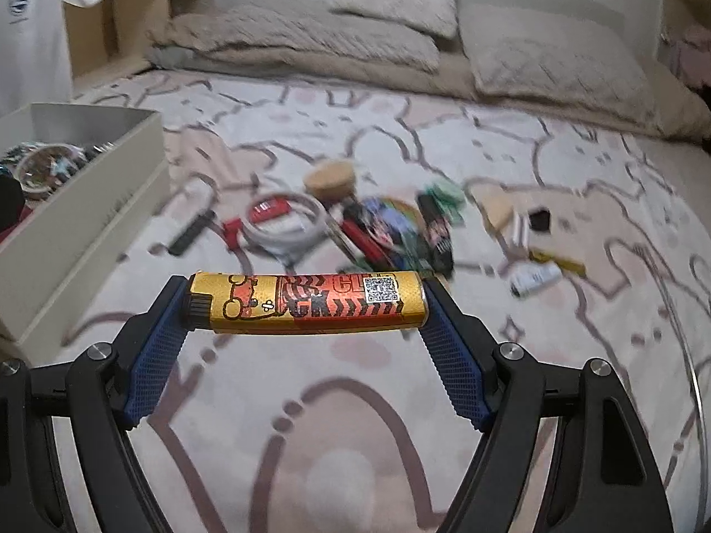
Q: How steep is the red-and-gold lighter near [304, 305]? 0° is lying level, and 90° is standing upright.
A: 0 degrees
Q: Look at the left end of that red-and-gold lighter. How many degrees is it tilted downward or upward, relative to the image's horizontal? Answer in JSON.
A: {"direction": "down", "degrees": 1}
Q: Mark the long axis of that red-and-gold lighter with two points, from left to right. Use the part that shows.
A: [181, 302] and [427, 298]
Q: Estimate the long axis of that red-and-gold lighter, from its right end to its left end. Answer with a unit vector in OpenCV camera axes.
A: x=-0.99, y=0.03, z=-0.15
